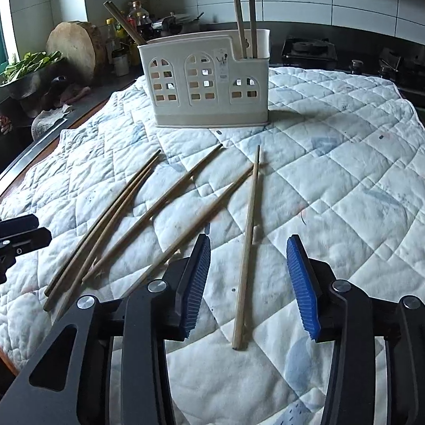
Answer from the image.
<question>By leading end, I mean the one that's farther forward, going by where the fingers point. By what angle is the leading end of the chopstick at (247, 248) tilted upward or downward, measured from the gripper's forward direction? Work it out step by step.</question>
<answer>Ends: upper (257, 145); lower (235, 349)
Axis, lower to upper (right, down, forward): x=0.19, y=-0.76, z=0.63
Fingers: x=0.13, y=-0.38, z=0.92
Result: 27 deg upward</answer>
